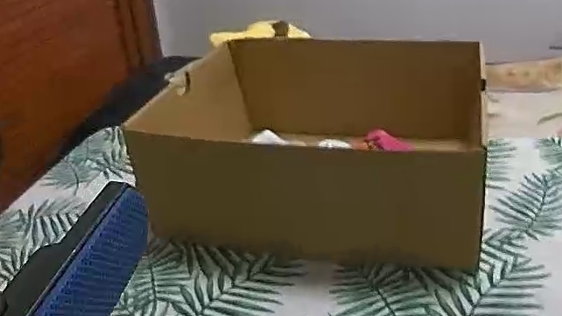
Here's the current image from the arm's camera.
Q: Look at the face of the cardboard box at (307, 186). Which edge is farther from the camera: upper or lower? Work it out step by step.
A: Normal (right, down, forward): [-0.31, 0.56, -0.77]
Result: lower
